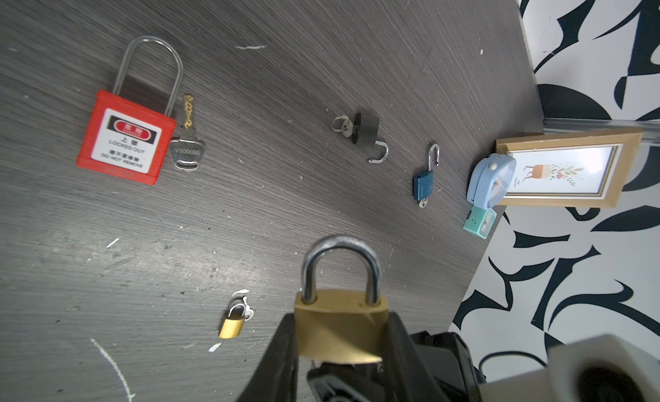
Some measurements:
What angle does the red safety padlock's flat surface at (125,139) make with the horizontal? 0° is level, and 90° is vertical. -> 1 degree.
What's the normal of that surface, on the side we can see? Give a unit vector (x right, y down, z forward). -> x=0.53, y=0.31, z=-0.79
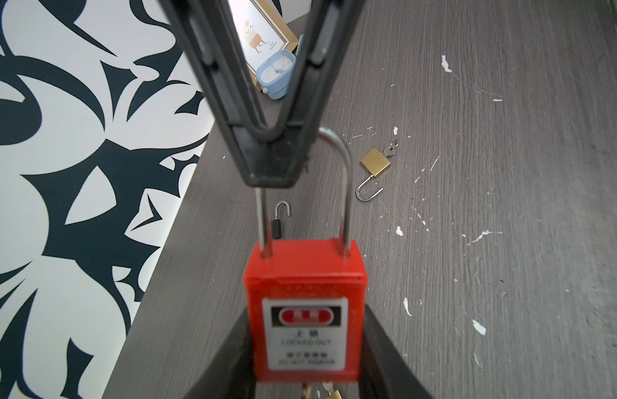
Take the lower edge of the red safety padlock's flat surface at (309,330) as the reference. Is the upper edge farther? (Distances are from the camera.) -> No.
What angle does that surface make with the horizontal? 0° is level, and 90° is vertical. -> 52 degrees.
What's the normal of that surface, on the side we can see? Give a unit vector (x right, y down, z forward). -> x=0.00, y=0.33, z=-0.94
